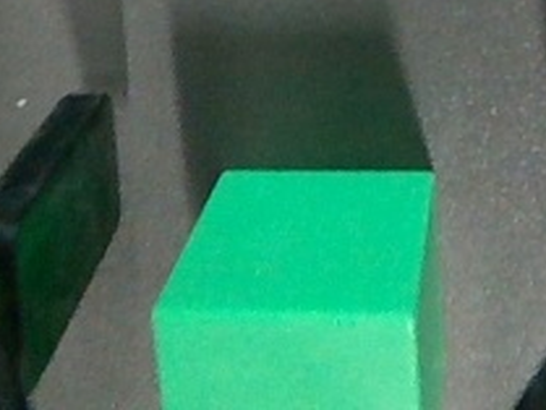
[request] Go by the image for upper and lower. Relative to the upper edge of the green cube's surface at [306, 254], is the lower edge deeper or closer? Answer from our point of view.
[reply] closer
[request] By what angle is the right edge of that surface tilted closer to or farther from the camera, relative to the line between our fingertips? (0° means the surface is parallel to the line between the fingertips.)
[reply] 1° closer
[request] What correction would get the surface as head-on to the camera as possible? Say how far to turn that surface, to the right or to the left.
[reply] turn it 7° right
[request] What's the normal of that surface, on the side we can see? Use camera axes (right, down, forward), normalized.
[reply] x=-0.08, y=-0.83, z=-0.55
